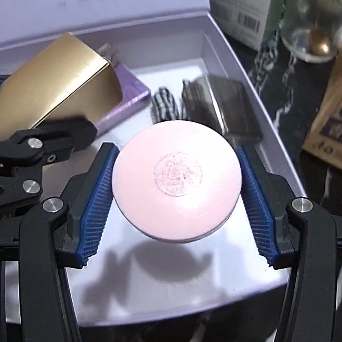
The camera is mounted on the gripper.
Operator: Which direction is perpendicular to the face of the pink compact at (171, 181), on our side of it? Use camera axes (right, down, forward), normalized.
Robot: (-0.06, -0.32, -0.95)
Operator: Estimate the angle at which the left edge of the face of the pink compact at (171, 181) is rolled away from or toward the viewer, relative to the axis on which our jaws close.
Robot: 2 degrees away.
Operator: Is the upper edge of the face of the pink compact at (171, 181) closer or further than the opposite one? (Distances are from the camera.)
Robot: Further.
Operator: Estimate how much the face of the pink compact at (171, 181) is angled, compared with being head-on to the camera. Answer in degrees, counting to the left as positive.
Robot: 3
